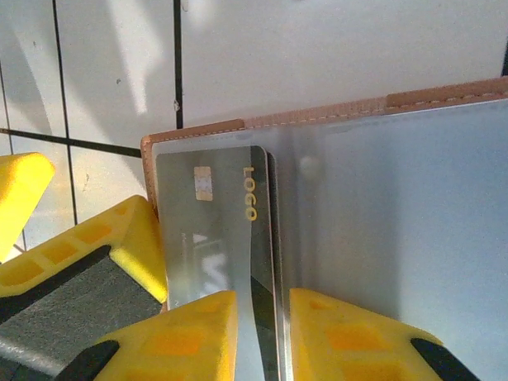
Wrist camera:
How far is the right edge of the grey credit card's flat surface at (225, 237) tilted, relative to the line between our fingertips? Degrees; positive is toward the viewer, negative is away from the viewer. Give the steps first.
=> Normal (right, down, forward): x=-0.60, y=0.14, z=-0.79
Line between the fingertips: x=1.00, y=-0.02, z=-0.02
Result: 36
